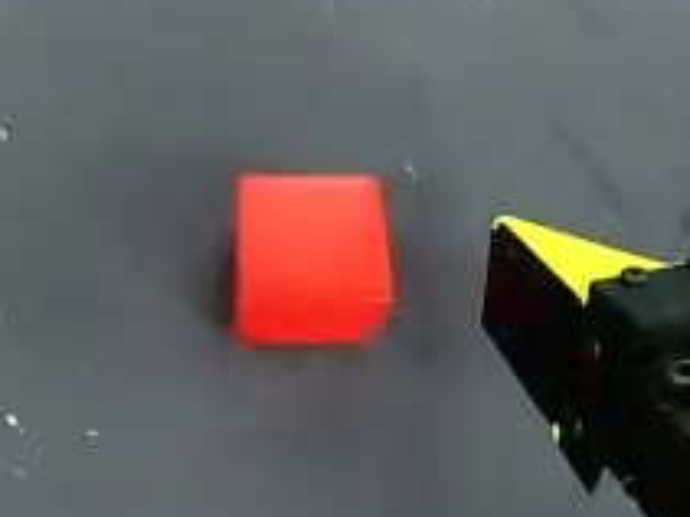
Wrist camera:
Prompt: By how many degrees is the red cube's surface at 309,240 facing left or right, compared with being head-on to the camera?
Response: 8 deg right

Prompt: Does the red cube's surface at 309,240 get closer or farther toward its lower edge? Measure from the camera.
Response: closer

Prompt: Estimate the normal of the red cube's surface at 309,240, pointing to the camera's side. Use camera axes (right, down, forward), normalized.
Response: x=0.18, y=-0.38, z=-0.91

